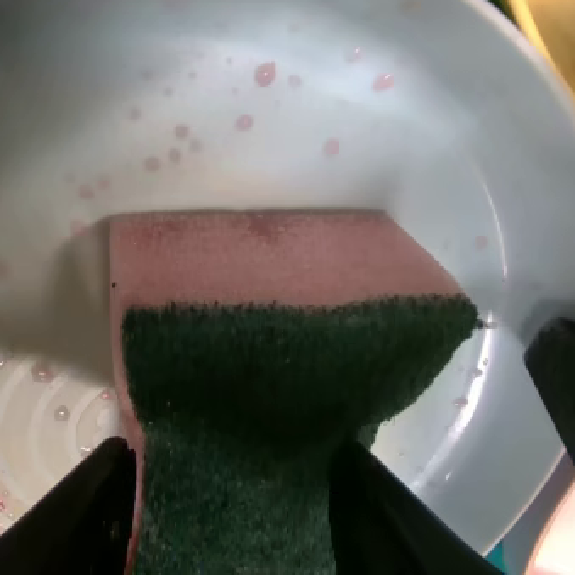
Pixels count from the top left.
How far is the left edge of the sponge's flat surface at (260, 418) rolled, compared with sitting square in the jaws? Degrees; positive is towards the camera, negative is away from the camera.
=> 11
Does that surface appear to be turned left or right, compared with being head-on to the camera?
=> Right
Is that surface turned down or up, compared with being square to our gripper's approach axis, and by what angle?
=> Down by 2 degrees
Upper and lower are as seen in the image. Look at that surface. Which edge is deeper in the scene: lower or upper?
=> Lower
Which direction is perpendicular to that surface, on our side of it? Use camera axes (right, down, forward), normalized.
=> [0.27, 0.49, -0.83]
